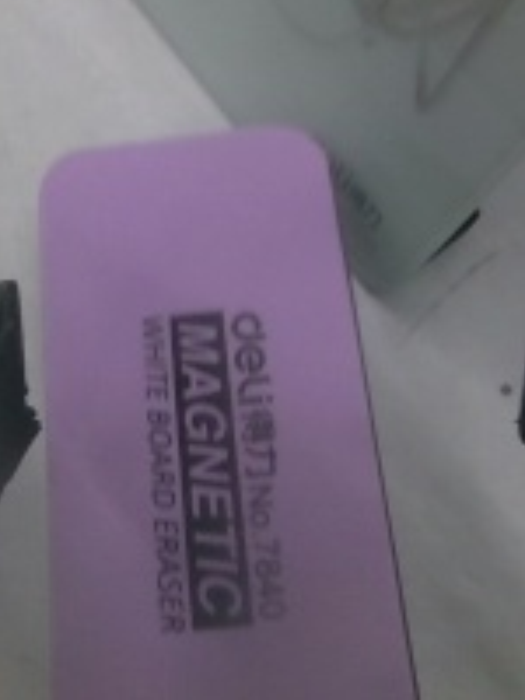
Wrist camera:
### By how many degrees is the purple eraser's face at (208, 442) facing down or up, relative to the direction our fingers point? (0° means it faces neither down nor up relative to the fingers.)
37° up

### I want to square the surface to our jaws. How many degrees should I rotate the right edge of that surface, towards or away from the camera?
Turn it 4° away from the camera

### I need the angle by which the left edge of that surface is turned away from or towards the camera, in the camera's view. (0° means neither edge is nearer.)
4° away

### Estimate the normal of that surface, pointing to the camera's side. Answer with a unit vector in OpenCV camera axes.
(0.00, -0.24, -0.97)

